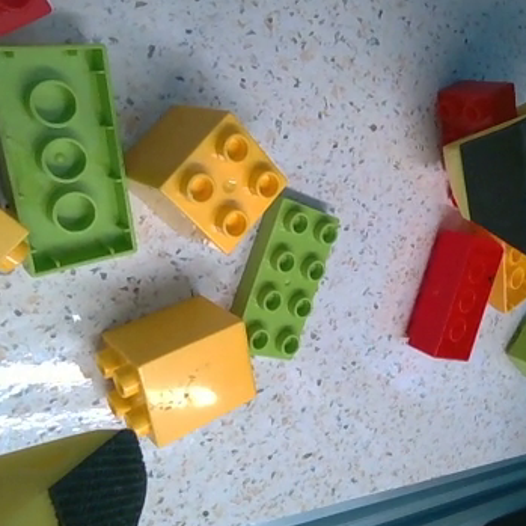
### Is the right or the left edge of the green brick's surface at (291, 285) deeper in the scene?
Right.

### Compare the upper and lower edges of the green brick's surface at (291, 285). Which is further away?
Lower.

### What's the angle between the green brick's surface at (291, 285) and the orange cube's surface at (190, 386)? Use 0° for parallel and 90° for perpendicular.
1°.

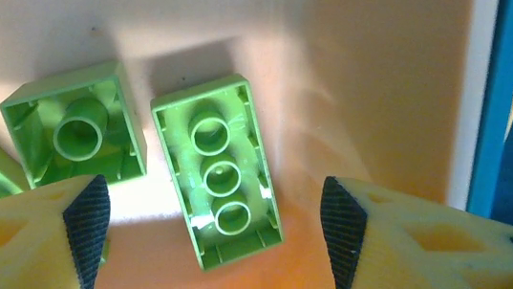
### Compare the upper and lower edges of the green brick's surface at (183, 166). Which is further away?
Lower.

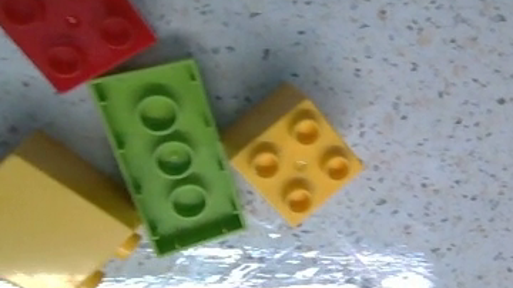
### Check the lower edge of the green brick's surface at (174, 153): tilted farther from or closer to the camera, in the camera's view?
Farther.

